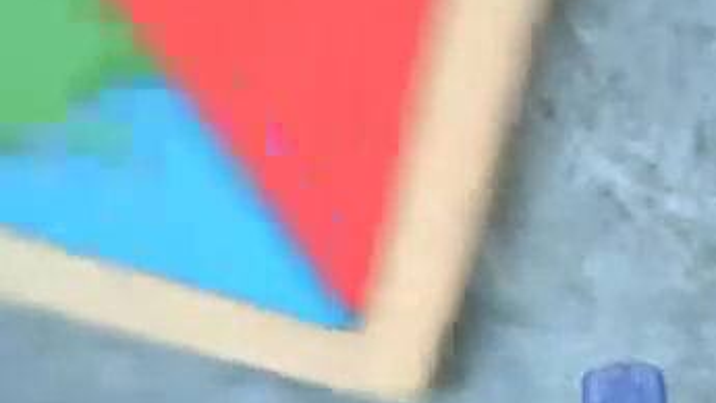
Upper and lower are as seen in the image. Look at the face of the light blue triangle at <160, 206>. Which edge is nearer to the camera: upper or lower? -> Upper
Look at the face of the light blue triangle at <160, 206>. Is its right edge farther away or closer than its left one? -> Closer
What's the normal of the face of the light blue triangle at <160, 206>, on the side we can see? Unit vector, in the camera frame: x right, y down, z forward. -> x=-0.20, y=0.42, z=-0.89
